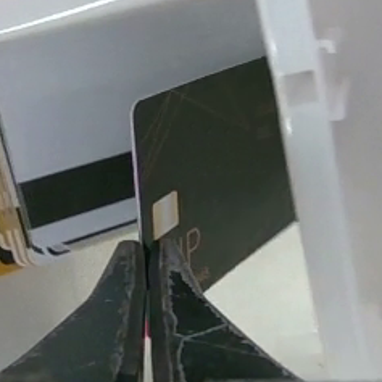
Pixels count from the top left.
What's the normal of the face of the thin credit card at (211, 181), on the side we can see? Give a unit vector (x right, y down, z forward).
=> (0.79, 0.24, -0.57)
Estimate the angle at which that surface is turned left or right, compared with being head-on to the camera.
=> right by 56°
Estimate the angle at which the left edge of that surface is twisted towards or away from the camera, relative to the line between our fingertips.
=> towards the camera by 49°
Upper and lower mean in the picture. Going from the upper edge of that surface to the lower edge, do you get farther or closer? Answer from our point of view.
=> farther
